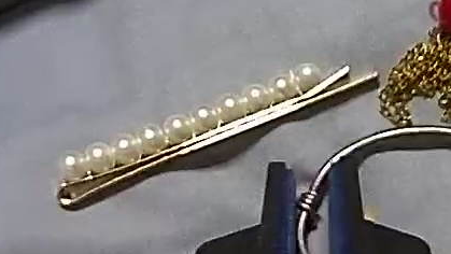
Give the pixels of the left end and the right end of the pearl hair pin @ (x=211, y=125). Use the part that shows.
(x=53, y=187) and (x=370, y=60)
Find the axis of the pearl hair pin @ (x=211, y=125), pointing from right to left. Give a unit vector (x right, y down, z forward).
x=-0.92, y=0.38, z=-0.06
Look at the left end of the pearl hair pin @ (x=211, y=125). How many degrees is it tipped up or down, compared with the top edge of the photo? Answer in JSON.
{"direction": "down", "degrees": 22}
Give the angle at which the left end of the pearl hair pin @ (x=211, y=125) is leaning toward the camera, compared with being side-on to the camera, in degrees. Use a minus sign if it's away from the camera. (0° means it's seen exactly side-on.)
3
